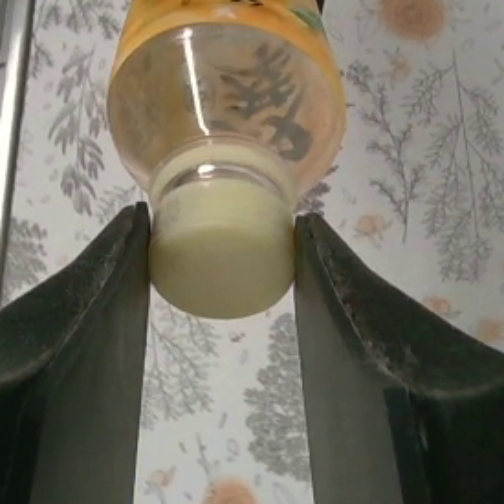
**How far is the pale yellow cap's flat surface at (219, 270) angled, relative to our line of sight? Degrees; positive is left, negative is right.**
-2

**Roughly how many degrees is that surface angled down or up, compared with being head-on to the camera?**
39 degrees down

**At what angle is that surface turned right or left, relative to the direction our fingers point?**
3 degrees right

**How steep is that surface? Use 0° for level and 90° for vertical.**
46 degrees

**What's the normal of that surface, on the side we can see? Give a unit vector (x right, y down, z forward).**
[0.06, 0.61, -0.79]

